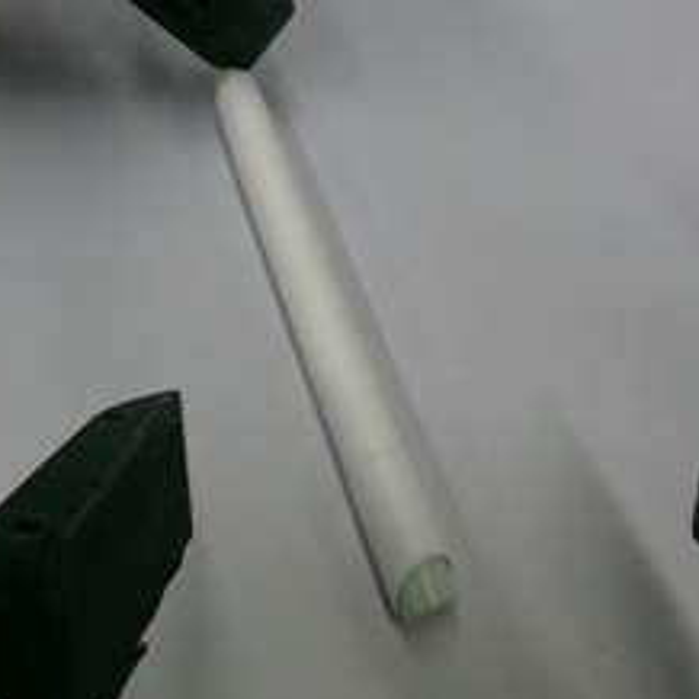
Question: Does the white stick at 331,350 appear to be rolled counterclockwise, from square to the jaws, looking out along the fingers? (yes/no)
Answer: yes

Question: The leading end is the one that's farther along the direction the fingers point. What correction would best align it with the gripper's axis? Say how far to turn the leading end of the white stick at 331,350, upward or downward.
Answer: turn it 45° downward

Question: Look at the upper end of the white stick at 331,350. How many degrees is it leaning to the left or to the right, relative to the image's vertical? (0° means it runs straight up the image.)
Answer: 21° to the left

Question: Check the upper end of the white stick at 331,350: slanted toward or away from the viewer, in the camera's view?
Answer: away from the viewer

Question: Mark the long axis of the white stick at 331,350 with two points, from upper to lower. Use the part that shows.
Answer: 226,72 and 431,613

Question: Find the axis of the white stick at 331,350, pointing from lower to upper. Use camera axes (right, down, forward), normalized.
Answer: x=-0.32, y=-0.82, z=0.48

